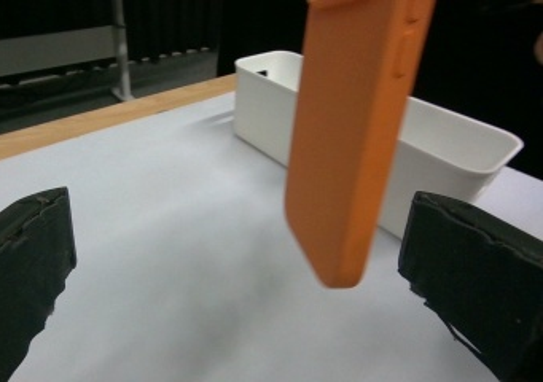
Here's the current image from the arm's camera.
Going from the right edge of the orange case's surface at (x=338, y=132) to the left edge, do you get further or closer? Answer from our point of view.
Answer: Further
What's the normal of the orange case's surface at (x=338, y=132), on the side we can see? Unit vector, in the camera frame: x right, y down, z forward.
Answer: x=-0.96, y=-0.02, z=-0.29
